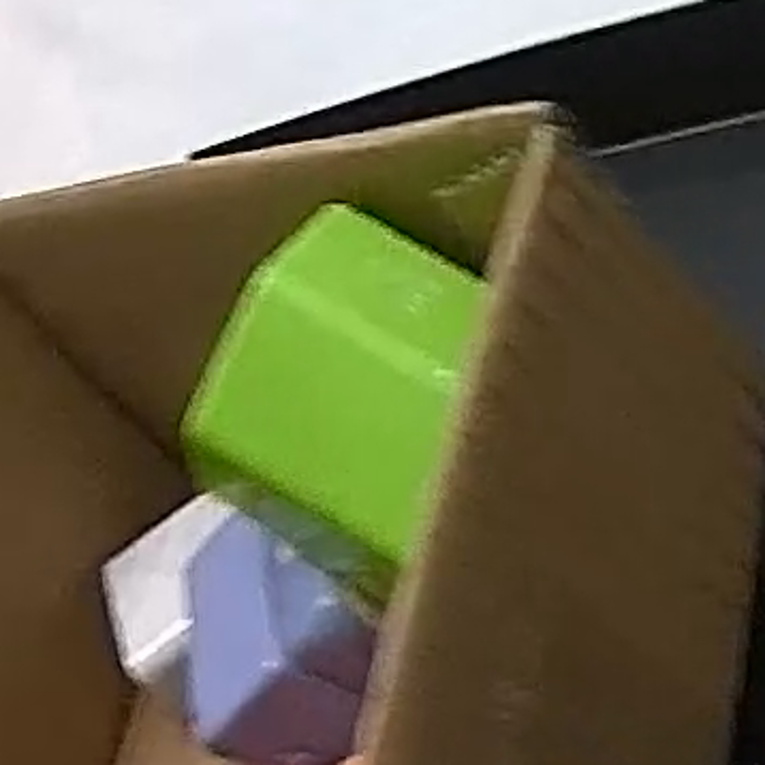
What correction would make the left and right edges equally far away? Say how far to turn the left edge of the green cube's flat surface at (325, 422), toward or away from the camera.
turn it toward the camera by 18°
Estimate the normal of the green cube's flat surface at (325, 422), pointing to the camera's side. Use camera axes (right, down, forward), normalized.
[-0.27, -0.01, -0.96]
